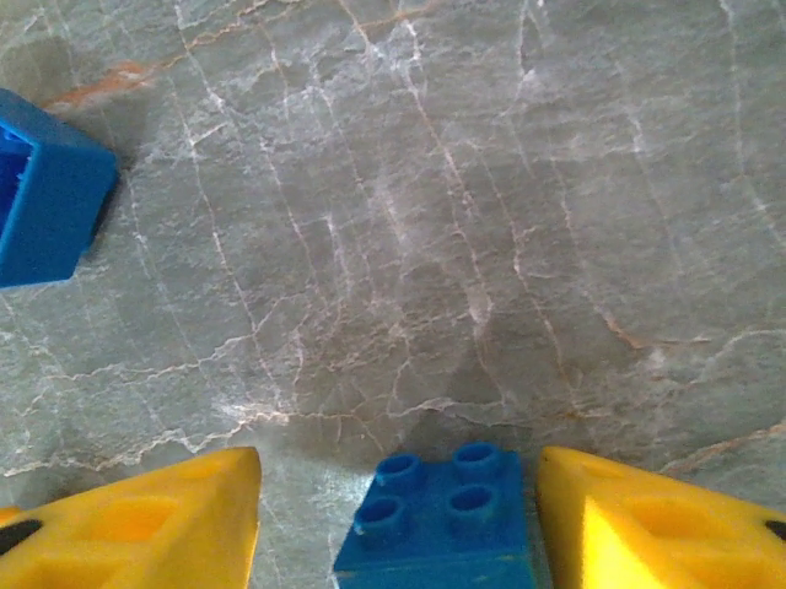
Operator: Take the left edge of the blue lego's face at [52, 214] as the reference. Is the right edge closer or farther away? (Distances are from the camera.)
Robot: Farther away
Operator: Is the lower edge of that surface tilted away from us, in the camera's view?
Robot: Yes
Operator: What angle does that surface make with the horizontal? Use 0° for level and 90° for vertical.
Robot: 89°
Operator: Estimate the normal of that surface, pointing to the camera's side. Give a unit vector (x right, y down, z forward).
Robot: x=0.87, y=0.47, z=-0.10
